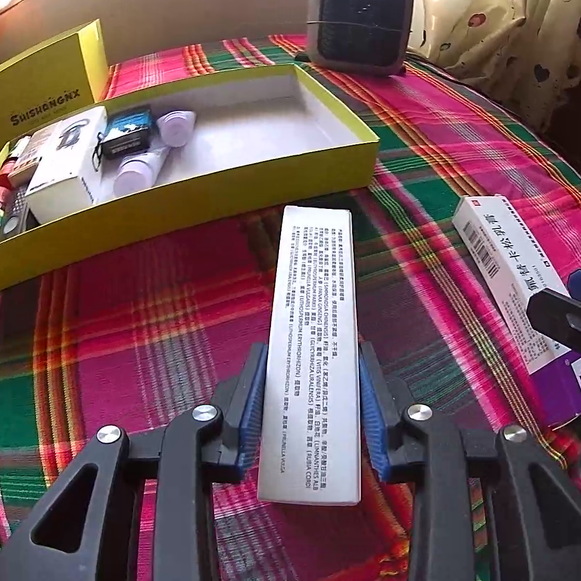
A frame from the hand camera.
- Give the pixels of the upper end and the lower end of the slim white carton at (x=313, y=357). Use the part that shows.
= (x=318, y=206) and (x=308, y=506)
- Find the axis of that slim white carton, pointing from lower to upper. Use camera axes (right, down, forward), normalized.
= x=0.07, y=-0.86, z=0.51
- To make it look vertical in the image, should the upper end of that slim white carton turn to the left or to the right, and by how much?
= turn it 2 deg left
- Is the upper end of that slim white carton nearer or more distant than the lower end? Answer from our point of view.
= more distant
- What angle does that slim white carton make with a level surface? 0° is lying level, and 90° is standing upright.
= 2 deg
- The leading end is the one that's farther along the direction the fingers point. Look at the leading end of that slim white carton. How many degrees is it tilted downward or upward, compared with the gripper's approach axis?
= 40 deg up
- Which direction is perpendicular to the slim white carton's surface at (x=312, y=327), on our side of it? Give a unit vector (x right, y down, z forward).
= x=-0.06, y=-0.52, z=-0.85
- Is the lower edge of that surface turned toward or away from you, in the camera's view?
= toward
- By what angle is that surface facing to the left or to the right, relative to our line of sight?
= 0 deg
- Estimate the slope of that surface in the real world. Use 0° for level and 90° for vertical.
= 5 deg
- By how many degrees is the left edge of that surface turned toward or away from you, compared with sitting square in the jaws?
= 1 deg away
